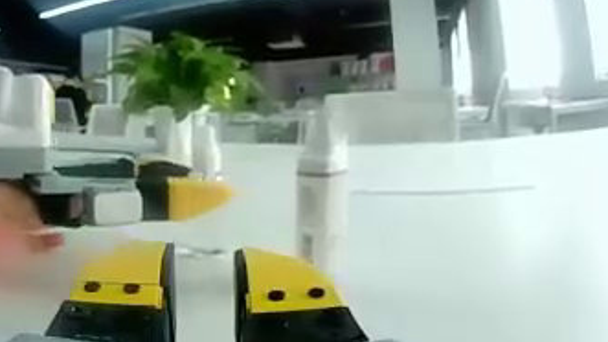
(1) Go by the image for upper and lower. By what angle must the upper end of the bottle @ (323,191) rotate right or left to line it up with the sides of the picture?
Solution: turn it 1 deg left
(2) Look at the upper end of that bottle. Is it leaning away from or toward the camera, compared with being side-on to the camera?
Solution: toward the camera
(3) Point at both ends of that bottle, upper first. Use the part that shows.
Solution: (323,109) and (319,273)
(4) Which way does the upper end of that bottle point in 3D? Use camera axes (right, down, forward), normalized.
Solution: x=0.00, y=-0.99, z=-0.10
